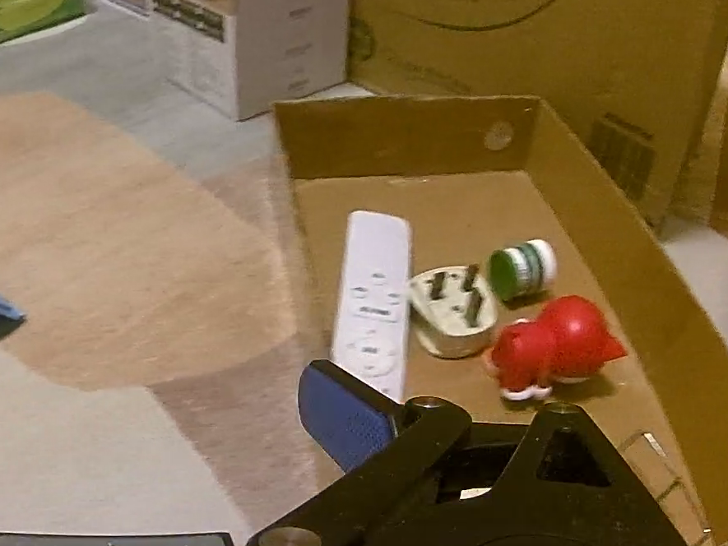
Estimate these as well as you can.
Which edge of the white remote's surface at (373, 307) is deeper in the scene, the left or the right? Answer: Right.
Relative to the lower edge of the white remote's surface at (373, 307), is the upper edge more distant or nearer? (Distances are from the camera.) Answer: More distant.
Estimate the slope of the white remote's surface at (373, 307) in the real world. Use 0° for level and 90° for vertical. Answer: 5°.
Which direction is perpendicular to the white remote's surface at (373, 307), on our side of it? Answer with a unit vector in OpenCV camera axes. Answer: x=0.19, y=-0.65, z=-0.73
